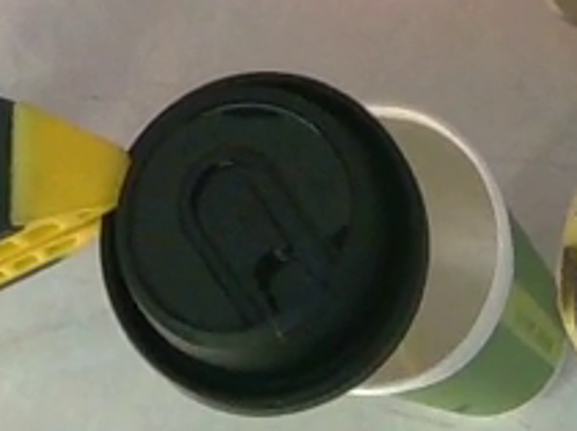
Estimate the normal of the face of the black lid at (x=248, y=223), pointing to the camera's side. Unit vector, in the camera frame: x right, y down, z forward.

x=-0.30, y=-0.28, z=-0.91

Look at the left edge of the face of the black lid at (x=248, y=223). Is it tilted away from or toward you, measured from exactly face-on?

away from me

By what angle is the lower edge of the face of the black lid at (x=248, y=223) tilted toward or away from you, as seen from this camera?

17° toward me

